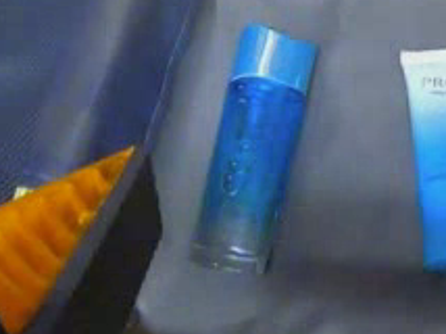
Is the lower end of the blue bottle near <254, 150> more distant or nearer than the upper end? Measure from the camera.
Nearer
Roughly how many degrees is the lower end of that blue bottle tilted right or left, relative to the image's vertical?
13 deg left
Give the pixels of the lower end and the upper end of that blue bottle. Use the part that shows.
<226, 272> and <282, 27>
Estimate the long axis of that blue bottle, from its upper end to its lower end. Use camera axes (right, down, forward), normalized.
[-0.21, 0.96, -0.16]
